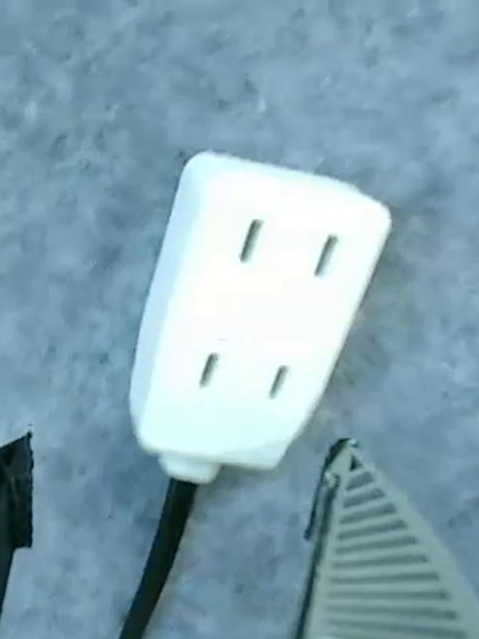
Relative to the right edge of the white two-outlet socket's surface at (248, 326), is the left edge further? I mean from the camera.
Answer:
no
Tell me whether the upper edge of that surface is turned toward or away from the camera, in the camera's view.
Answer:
toward the camera
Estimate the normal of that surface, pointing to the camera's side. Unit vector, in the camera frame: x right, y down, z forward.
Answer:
(0.21, 0.36, -0.91)
